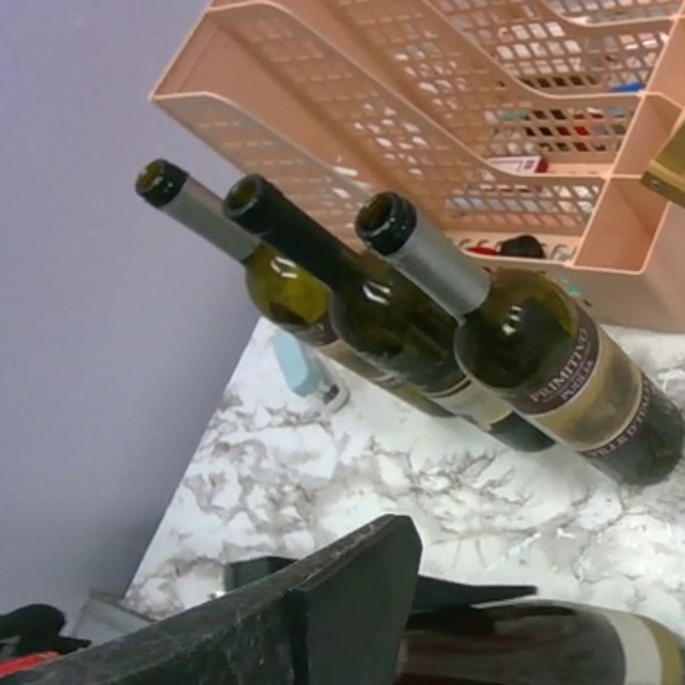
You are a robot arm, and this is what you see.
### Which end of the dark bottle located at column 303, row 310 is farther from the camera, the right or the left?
Right

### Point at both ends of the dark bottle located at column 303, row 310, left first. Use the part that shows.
column 146, row 166 and column 435, row 431

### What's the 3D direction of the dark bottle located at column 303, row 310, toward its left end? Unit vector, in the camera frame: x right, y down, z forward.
[-0.61, -0.60, -0.52]

